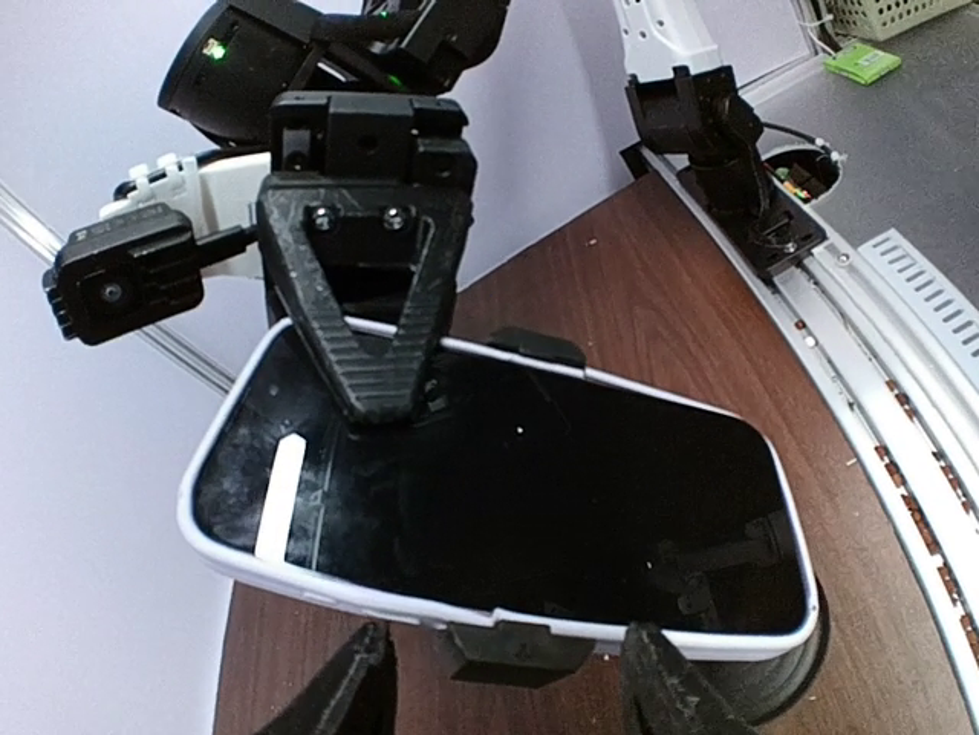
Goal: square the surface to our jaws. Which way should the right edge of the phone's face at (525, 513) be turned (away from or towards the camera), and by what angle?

turn it towards the camera by 13°

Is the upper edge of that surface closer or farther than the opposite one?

farther

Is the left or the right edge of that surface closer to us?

left

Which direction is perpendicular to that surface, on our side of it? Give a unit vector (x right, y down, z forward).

(0.20, -0.68, -0.71)

